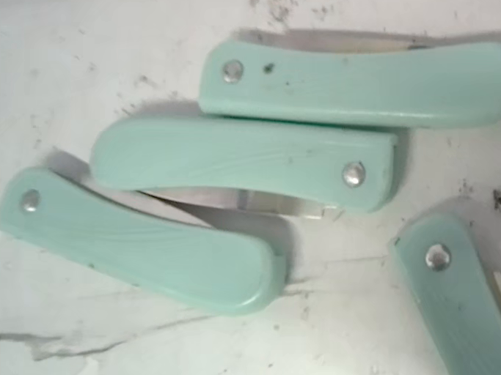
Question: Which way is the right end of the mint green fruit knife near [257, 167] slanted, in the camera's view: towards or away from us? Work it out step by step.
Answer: Ends: right [394, 178]; left [91, 154]
Axis, left to right (right, down, forward): [0.86, 0.09, -0.50]
Result: towards

